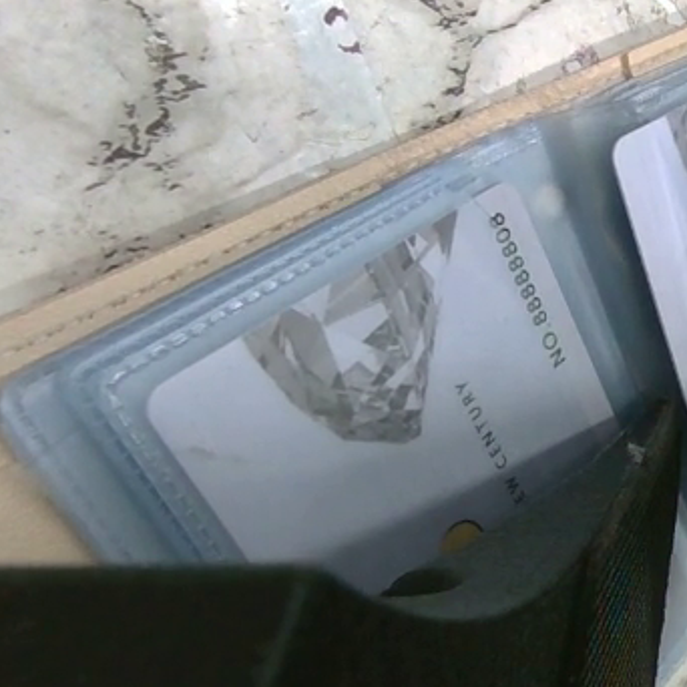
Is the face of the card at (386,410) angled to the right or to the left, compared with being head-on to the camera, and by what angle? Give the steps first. Normal (right, down, forward): (0.42, 0.10, -0.90)
Result: Right by 28°
